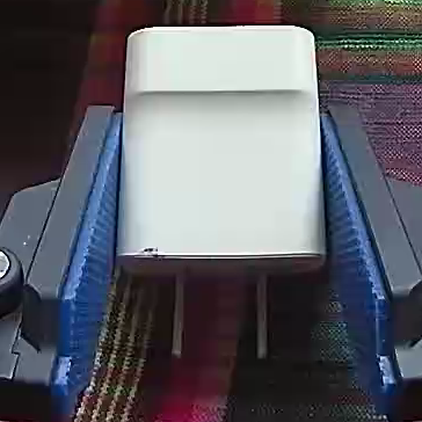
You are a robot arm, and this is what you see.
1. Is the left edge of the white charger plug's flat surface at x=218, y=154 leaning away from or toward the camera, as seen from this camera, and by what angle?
0 deg
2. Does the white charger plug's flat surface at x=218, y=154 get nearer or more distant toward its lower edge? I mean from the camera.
Nearer
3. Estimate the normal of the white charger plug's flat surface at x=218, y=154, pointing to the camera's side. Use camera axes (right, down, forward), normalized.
[-0.01, -0.22, -0.98]
